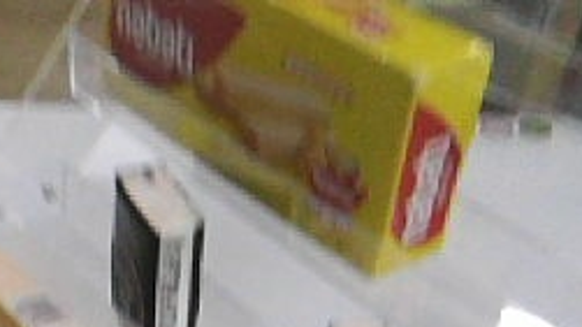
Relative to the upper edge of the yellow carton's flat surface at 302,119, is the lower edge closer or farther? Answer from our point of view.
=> Farther.
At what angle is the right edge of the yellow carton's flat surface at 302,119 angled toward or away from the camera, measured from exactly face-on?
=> 50° toward the camera.
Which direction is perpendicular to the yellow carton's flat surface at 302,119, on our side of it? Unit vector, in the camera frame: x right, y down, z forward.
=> x=-0.74, y=0.27, z=-0.61
